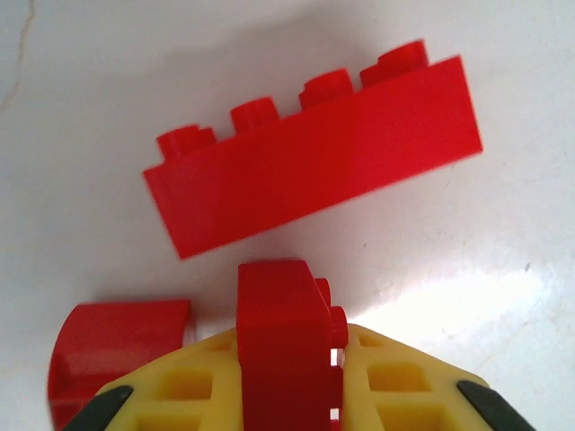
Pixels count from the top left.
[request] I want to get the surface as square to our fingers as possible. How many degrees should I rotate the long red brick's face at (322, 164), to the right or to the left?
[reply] turn it to the left by 2 degrees
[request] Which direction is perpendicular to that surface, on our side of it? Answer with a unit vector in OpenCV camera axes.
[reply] [0.01, 0.21, -0.98]
